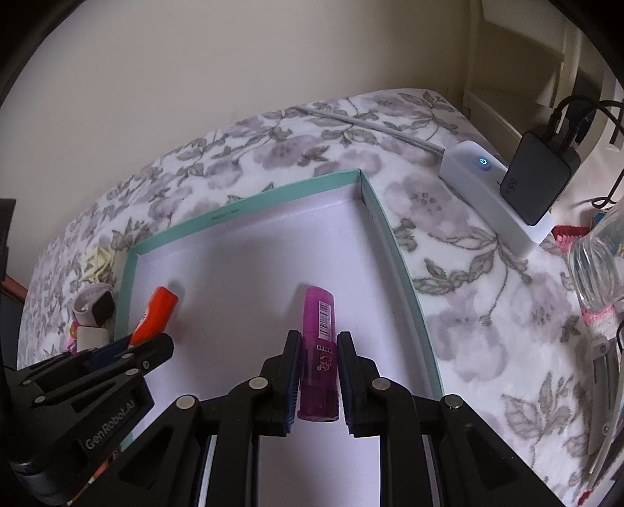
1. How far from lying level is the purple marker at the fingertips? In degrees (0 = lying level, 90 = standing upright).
22 degrees
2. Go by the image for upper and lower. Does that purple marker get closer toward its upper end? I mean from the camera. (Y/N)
N
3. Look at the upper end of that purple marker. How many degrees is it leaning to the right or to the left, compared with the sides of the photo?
1 degree left
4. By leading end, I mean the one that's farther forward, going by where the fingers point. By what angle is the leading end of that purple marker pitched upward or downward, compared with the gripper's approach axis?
28 degrees up
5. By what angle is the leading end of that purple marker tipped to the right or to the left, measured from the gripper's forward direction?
0 degrees
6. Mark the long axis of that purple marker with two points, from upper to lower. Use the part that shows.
(318, 286) and (319, 421)
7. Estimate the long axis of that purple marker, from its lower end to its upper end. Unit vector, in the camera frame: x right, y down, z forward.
x=0.01, y=-0.61, z=0.80
